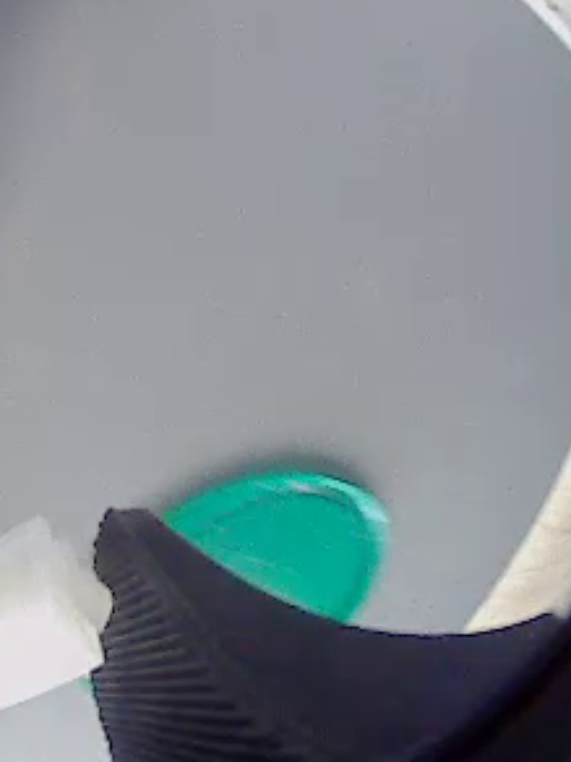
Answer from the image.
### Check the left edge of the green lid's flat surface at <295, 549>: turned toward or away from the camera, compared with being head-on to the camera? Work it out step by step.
Normal (right, down, forward): (0.40, 0.22, -0.89)
Result: toward

